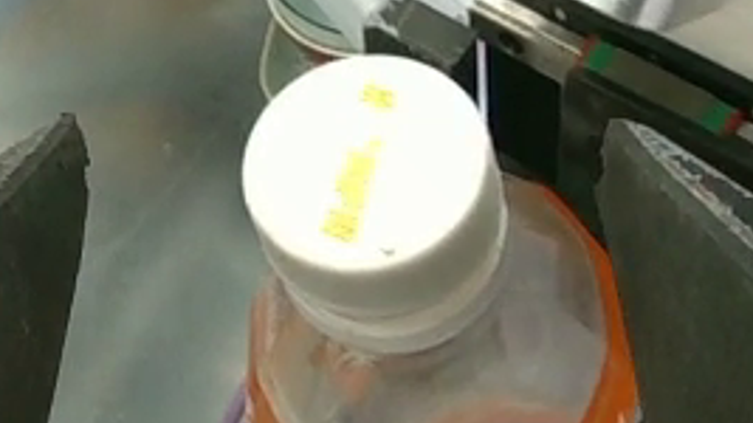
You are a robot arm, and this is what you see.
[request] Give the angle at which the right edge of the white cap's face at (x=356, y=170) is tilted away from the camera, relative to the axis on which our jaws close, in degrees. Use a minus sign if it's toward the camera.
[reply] -9
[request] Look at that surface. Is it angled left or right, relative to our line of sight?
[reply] left
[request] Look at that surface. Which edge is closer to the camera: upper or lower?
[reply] the lower edge
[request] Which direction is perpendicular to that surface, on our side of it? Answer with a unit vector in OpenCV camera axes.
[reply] x=-0.14, y=-0.44, z=-0.89
